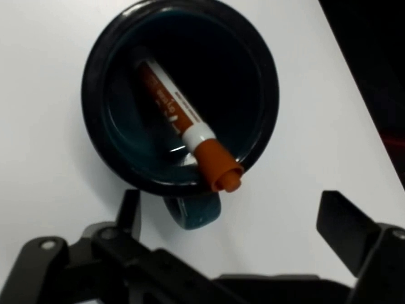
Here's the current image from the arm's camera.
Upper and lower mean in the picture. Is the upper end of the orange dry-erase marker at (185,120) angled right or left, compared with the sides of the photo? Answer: Left
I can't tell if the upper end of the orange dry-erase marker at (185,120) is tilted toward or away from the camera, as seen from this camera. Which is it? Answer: Away
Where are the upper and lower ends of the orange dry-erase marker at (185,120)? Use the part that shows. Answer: (133,49) and (235,189)
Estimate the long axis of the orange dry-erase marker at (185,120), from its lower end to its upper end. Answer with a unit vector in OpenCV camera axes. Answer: x=-0.49, y=-0.70, z=0.52
